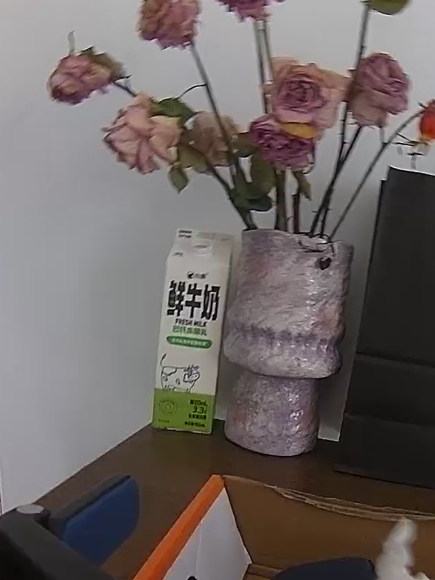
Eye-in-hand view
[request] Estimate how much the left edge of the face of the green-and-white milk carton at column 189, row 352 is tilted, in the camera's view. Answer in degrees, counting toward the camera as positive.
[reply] -8
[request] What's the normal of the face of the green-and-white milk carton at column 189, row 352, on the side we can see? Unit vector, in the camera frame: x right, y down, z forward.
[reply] (-0.08, 0.04, -1.00)
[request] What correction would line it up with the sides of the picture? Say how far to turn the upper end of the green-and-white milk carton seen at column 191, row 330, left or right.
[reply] turn it left by 7 deg
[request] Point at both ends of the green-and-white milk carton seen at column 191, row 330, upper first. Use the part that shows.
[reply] column 204, row 231 and column 181, row 430
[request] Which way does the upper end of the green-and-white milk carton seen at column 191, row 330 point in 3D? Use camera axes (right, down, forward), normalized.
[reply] (0.13, -0.99, -0.04)
